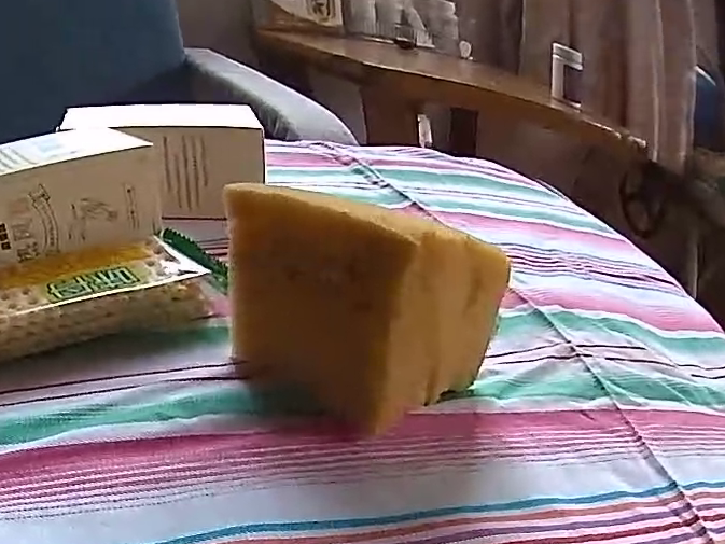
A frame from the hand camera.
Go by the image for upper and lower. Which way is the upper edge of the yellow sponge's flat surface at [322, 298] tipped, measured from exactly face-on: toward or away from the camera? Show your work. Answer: Normal (right, down, forward): [-0.58, 0.12, -0.81]
Result: toward the camera
